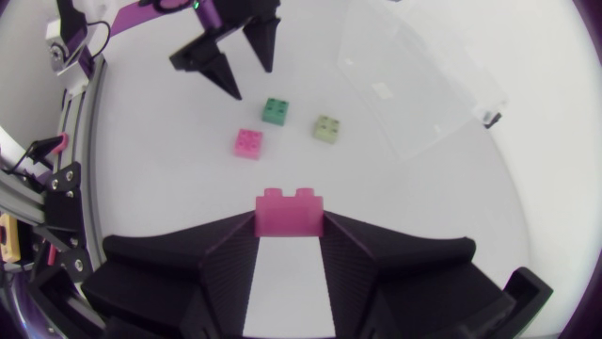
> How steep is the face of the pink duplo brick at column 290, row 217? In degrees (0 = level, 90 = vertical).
18°
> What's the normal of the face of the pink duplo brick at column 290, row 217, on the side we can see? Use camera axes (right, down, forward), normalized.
(0.04, -0.13, -0.99)
